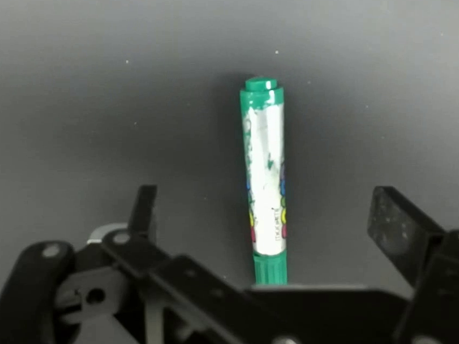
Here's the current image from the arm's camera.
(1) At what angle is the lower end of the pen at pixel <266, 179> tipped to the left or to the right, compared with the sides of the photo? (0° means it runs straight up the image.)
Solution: Right by 2 degrees
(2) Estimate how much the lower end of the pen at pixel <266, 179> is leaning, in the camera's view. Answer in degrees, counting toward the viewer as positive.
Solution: -24
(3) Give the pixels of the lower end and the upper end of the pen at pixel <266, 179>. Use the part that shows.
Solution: <271, 285> and <262, 77>
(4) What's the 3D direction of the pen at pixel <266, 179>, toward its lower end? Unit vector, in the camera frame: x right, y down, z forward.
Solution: x=0.07, y=0.93, z=0.37
